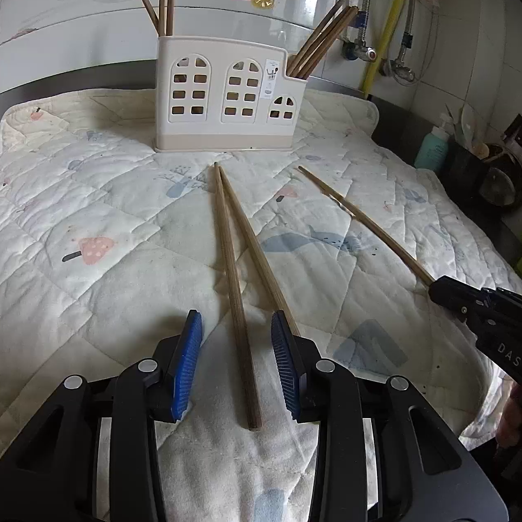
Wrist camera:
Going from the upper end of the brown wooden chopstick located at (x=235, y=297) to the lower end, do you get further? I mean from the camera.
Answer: no
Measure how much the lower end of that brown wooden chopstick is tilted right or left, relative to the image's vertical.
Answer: right by 9°
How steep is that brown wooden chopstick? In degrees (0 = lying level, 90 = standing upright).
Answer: 1°
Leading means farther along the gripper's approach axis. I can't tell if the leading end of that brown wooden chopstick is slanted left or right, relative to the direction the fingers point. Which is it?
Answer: left
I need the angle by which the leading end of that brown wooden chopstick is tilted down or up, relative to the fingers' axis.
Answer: up by 31°
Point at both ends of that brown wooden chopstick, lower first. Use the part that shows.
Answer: (x=256, y=429) and (x=215, y=164)
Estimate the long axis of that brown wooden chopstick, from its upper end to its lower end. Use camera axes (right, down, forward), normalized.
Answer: (0.19, 0.74, -0.65)
